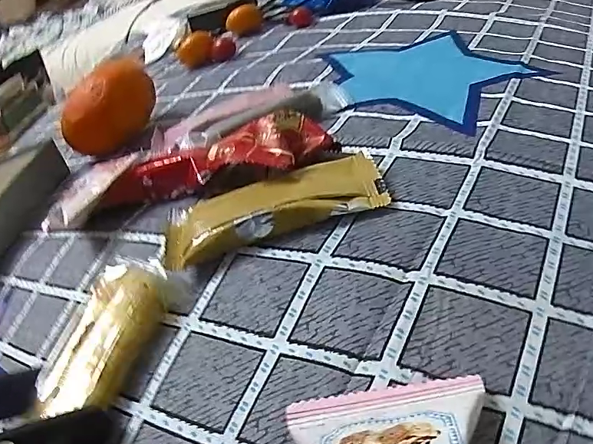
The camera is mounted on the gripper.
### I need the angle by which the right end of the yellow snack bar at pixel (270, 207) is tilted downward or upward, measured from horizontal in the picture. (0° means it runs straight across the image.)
19 deg up

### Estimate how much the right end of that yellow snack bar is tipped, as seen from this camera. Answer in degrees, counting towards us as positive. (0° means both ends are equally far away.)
0

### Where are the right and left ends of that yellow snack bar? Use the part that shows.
(384, 174) and (160, 249)

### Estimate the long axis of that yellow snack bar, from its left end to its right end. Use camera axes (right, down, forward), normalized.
x=0.95, y=-0.30, z=0.04

